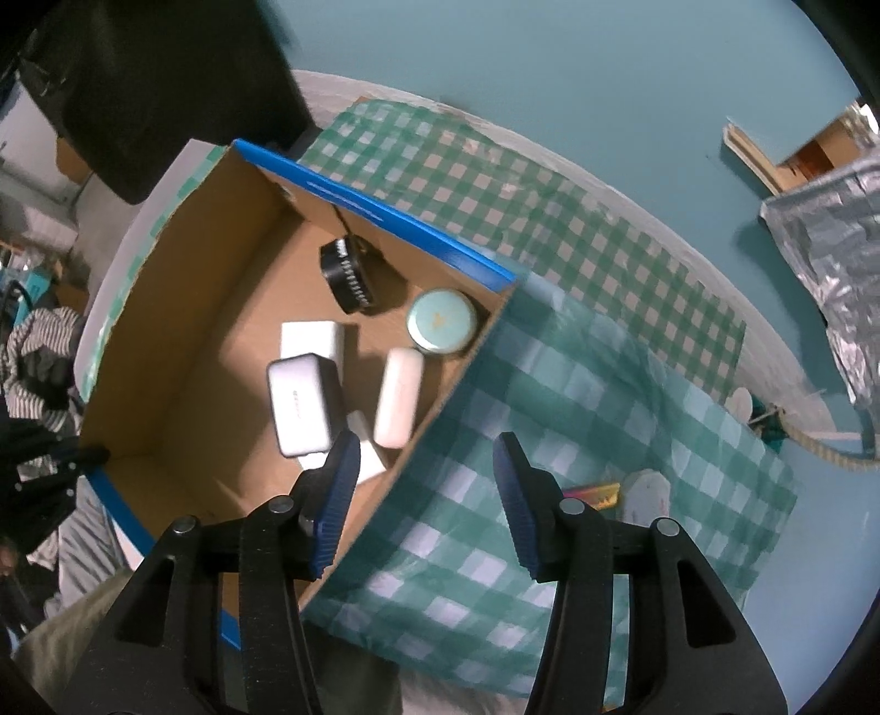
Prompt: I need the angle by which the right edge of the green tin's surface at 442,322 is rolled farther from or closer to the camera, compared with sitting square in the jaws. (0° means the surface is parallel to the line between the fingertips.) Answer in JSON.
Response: {"direction": "closer", "degrees": 4}

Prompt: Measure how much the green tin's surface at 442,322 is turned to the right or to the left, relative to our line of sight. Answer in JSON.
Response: {"direction": "left", "degrees": 1}

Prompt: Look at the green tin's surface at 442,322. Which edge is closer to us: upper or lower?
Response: the lower edge

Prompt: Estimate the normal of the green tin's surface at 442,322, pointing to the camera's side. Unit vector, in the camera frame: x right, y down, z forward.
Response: x=-0.02, y=-0.13, z=-0.99

